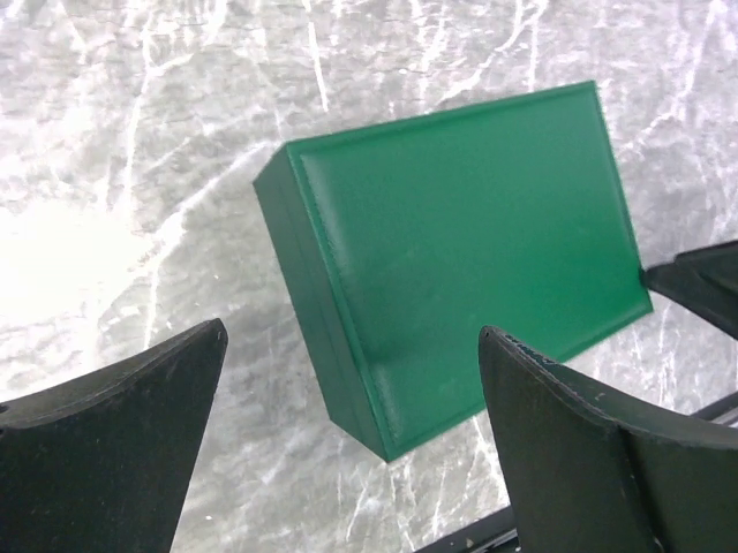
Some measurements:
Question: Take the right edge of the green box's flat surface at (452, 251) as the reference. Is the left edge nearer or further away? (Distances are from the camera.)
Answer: Nearer.

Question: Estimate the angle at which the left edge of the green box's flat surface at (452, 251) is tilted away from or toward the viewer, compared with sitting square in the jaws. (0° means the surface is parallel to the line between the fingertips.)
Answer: Toward the viewer by 24°.

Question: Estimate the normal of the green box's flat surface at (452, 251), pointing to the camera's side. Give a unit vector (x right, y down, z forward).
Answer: x=0.40, y=-0.06, z=-0.91

